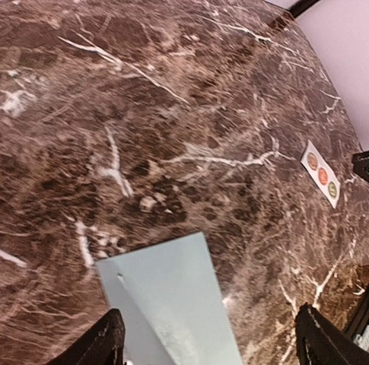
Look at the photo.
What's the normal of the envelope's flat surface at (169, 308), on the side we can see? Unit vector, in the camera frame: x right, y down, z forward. x=0.49, y=-0.28, z=-0.82
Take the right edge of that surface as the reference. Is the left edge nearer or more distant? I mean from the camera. Nearer
